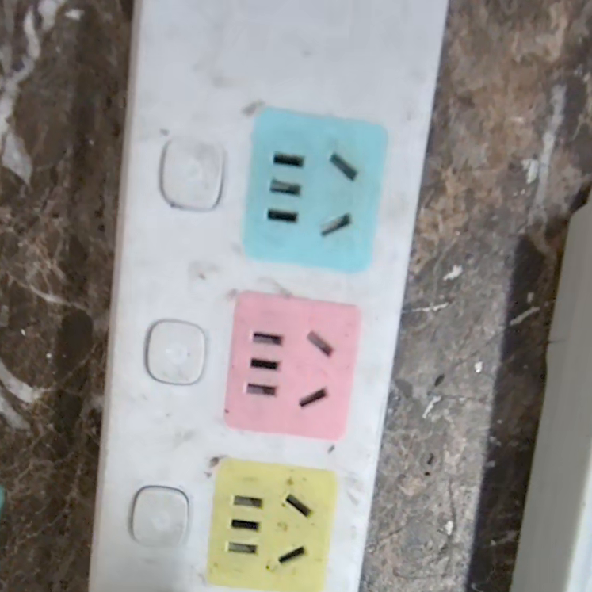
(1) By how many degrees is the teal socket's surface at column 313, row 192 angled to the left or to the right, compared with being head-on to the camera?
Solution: 13 degrees to the right
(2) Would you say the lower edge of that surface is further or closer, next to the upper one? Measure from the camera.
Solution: Closer
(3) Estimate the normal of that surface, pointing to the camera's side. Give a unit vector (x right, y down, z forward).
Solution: x=0.19, y=-0.14, z=-0.97
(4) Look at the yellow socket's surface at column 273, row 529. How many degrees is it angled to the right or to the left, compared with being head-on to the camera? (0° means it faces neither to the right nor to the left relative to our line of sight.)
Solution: 8 degrees to the right
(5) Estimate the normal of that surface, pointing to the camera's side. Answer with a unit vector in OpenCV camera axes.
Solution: x=0.18, y=-0.14, z=-0.97
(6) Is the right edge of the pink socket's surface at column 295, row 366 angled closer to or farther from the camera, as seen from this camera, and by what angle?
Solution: 11 degrees farther from the camera
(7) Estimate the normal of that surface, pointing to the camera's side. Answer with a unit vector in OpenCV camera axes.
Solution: x=0.19, y=-0.15, z=-0.97
